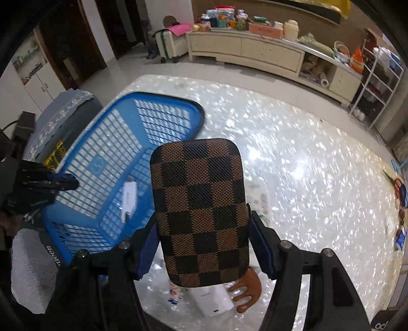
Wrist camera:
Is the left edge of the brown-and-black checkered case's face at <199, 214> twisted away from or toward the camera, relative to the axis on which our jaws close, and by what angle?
Toward by 1°
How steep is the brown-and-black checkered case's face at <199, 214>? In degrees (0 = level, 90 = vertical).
16°
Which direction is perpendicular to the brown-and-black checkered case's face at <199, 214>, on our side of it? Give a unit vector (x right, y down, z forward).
x=0.01, y=-0.25, z=-0.97
